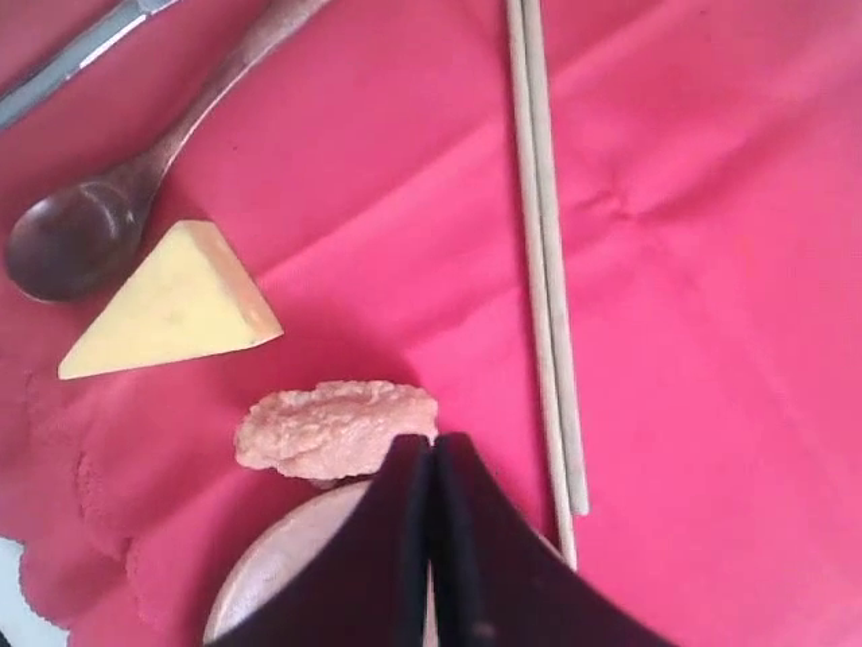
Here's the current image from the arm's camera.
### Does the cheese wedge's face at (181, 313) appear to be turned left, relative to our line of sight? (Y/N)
Y

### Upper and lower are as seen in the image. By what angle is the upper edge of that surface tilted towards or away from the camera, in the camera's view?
towards the camera by 7°

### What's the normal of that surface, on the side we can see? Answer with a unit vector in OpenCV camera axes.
(-0.08, 0.13, -0.99)

